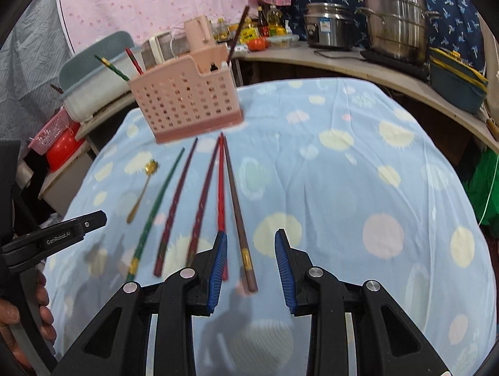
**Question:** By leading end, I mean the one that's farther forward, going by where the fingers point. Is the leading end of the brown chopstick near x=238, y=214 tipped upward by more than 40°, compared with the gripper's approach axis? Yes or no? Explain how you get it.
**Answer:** Ends: upper x=224, y=135; lower x=253, y=292
Axis, lower to upper (right, down, forward): (-0.18, -0.70, 0.69)
Fingers: (0.01, -0.25, 0.97)
Result: no

